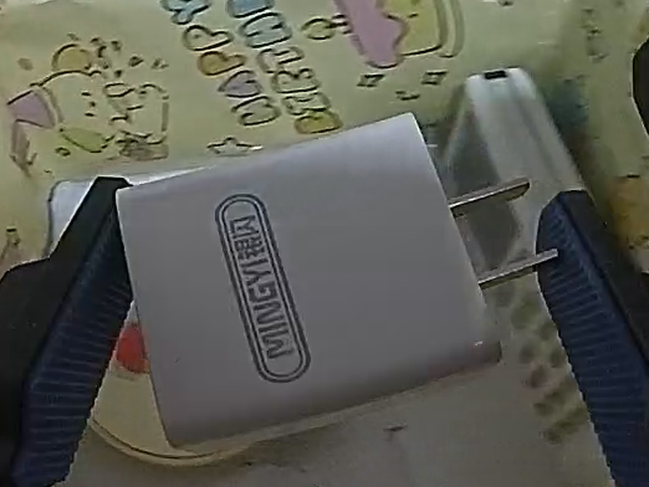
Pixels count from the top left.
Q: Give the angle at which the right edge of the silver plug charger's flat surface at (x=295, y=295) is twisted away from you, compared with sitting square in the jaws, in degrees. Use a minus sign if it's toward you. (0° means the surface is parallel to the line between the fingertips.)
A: -3
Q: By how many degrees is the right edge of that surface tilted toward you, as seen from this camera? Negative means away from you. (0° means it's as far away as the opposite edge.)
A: 5
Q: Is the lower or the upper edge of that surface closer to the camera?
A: The lower edge
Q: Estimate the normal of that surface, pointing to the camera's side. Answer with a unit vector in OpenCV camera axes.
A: (-0.05, -0.26, -0.96)
